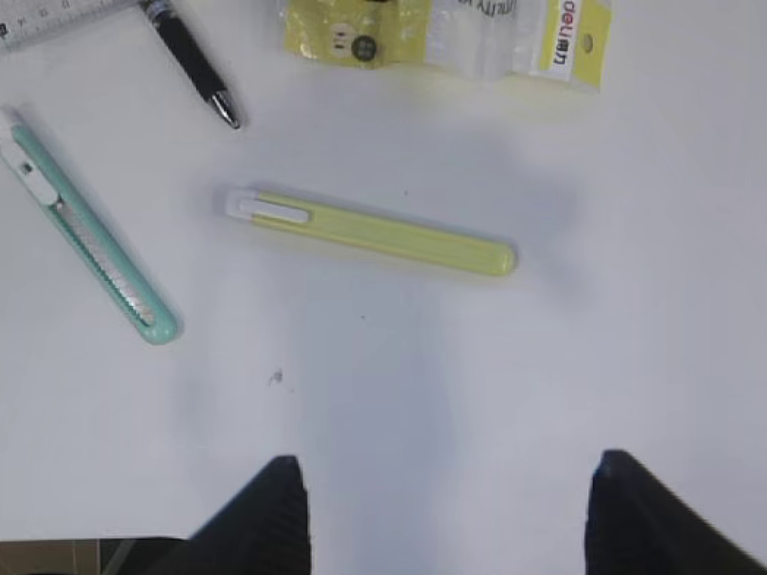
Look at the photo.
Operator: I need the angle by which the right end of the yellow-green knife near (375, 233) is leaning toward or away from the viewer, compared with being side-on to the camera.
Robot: 8° toward
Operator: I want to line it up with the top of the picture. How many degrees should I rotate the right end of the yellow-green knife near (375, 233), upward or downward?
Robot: turn it 12° up
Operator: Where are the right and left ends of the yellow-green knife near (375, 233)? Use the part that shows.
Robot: (515, 263) and (226, 201)
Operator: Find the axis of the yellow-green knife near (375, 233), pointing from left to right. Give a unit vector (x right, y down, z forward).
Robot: x=0.97, y=0.21, z=-0.11
